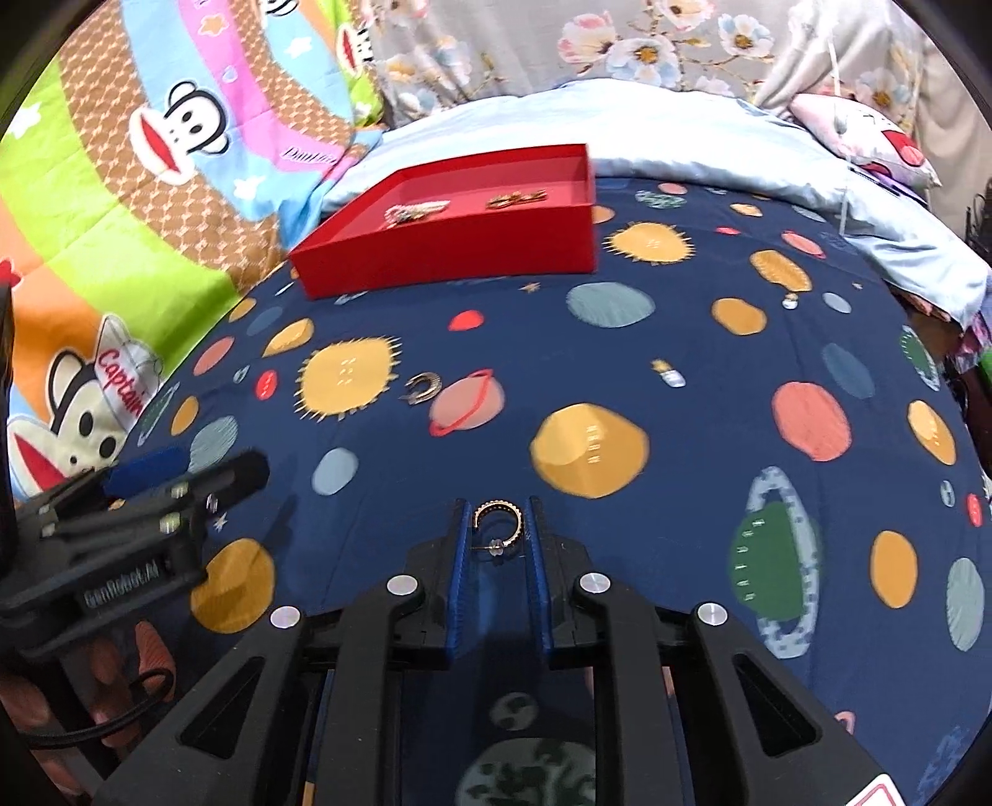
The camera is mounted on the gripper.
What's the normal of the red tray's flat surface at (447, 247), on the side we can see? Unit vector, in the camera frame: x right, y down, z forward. x=-0.18, y=0.77, z=-0.61
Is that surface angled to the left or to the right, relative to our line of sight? left
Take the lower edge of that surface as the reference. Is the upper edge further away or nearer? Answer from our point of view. nearer
